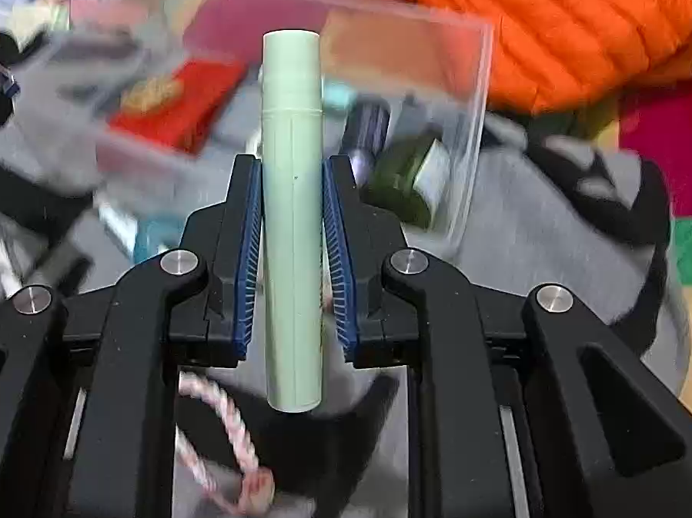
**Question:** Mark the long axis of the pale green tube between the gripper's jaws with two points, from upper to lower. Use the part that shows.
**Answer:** (290, 30) and (295, 413)

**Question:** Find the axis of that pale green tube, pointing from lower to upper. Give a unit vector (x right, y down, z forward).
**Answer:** x=-0.02, y=-0.99, z=-0.13

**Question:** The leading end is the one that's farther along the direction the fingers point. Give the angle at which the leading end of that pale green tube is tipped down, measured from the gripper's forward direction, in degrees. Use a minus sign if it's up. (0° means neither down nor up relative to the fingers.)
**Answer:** -58

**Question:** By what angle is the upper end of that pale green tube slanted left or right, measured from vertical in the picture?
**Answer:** 1° left

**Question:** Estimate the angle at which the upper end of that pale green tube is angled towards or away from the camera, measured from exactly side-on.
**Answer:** 4° towards the camera

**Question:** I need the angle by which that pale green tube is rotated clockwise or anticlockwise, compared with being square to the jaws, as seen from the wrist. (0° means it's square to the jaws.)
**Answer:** 1° anticlockwise

